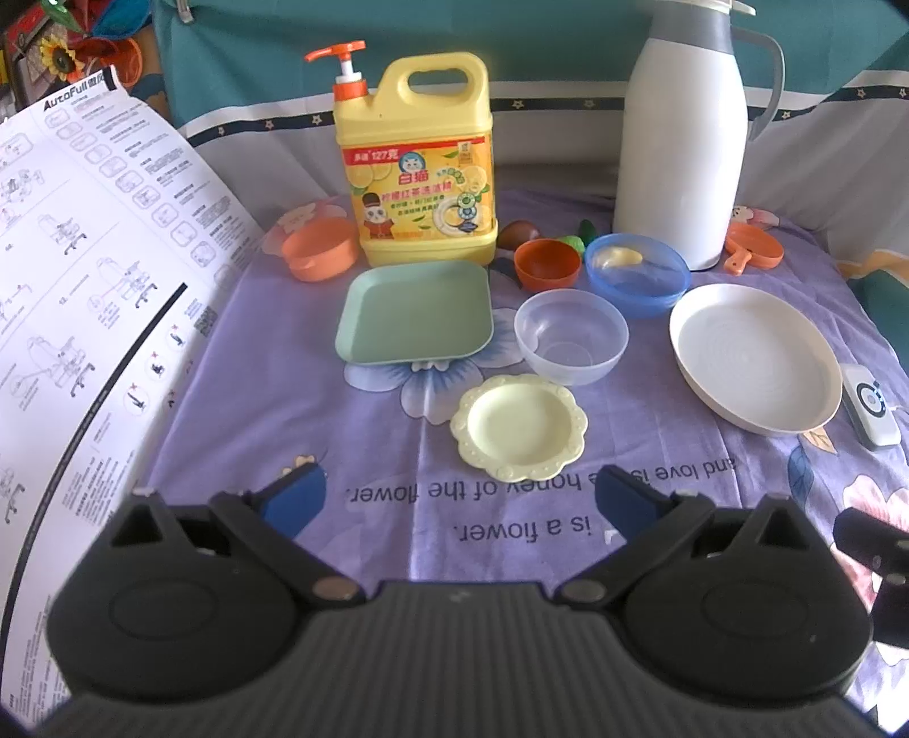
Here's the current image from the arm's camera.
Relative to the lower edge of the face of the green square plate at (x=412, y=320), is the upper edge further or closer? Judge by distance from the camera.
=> Further.
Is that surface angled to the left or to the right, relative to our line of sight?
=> To the left.
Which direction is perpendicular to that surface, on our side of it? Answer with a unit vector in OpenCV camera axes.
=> [-0.12, -0.66, -0.74]
